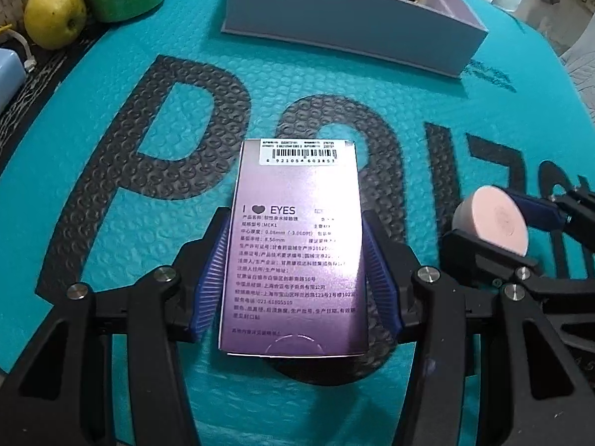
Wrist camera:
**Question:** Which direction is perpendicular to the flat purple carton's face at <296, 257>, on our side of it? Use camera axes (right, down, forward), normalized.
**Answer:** [0.06, -0.34, -0.94]

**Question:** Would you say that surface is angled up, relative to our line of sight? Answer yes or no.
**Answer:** yes

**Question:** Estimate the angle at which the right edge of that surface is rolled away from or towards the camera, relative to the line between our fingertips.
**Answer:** away by 2 degrees

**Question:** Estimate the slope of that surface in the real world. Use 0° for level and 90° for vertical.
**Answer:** 8 degrees

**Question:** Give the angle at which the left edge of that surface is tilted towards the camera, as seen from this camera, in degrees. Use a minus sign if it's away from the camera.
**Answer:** 4

